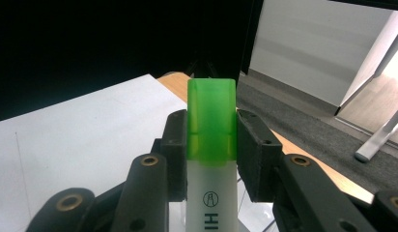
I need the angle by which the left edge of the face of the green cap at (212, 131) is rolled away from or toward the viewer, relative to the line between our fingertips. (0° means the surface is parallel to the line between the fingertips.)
7° toward
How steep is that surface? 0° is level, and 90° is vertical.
39°
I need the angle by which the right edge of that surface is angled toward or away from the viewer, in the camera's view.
12° away
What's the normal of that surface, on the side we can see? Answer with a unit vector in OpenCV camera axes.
(0.15, -0.20, -0.97)
